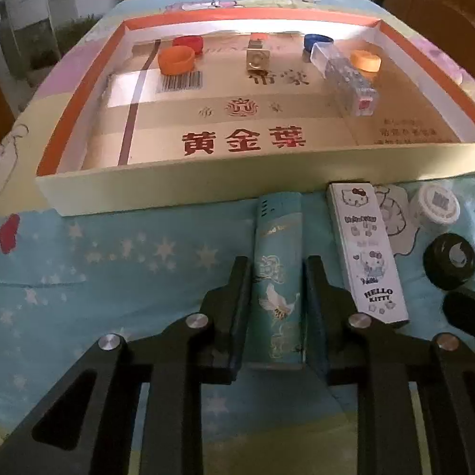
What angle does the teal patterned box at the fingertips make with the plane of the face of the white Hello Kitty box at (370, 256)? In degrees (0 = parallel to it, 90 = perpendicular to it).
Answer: 7 degrees.
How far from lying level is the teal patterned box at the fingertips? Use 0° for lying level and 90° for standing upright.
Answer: 6 degrees.
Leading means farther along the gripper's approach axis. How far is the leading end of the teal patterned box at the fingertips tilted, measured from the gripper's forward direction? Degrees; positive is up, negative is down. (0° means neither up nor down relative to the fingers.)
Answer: 42
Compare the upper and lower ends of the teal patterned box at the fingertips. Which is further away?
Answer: Upper.
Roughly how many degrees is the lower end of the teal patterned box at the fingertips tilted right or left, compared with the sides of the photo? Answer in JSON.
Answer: {"direction": "left", "degrees": 3}
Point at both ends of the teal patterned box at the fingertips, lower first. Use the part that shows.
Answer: (273, 370) and (282, 191)
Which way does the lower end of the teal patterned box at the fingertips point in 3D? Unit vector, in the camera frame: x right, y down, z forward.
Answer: [-0.11, 0.92, -0.38]
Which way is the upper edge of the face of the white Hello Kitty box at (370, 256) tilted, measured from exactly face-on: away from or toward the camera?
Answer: Away.
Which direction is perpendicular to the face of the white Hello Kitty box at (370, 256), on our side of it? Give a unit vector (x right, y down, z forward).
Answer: [-0.03, -0.49, -0.87]
